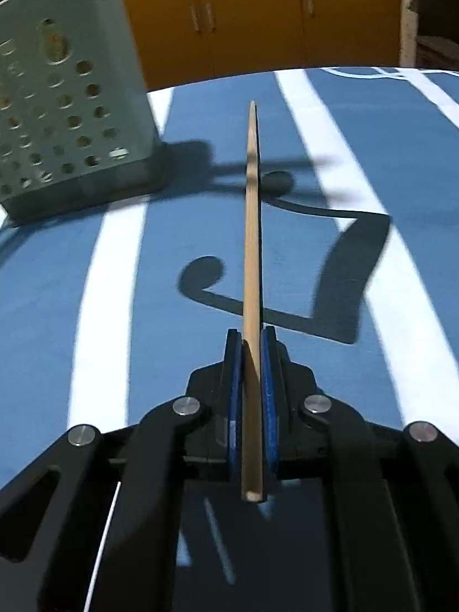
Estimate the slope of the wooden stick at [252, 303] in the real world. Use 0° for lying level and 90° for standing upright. 1°
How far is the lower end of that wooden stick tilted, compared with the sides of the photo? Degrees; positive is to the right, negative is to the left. 0
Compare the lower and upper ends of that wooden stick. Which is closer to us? the lower end
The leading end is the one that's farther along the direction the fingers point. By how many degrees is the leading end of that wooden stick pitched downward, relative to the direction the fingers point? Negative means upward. -34
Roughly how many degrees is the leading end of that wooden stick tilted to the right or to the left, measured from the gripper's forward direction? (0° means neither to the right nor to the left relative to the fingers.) 0°
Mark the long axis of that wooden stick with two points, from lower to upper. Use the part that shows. [252, 502] and [252, 101]
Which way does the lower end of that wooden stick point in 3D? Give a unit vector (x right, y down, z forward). [-0.04, 0.84, -0.54]
